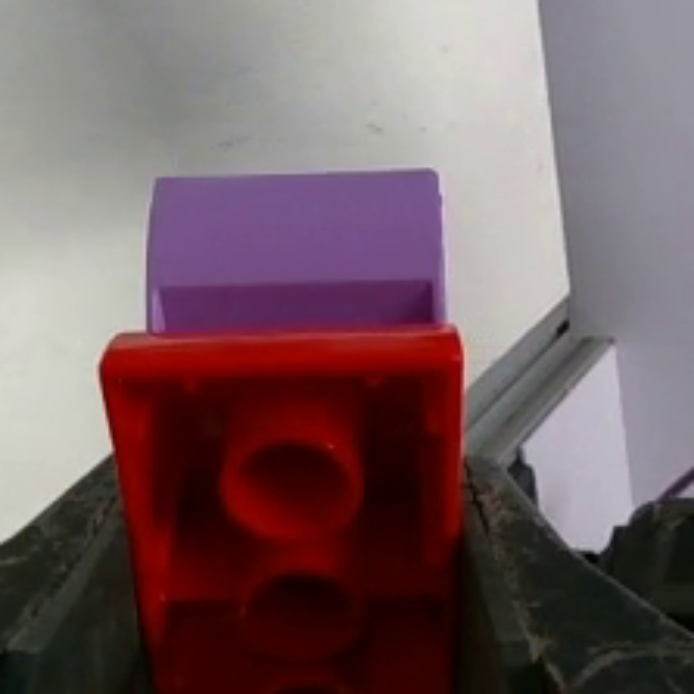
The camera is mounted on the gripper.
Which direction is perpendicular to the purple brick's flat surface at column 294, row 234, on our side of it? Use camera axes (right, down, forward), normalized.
x=-0.01, y=-0.49, z=-0.87
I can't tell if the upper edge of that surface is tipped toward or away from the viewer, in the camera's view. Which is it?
away from the viewer
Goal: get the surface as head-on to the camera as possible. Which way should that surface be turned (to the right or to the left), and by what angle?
turn it 3 degrees to the right
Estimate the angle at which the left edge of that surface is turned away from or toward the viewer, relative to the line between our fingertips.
0 degrees
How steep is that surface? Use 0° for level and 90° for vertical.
66 degrees
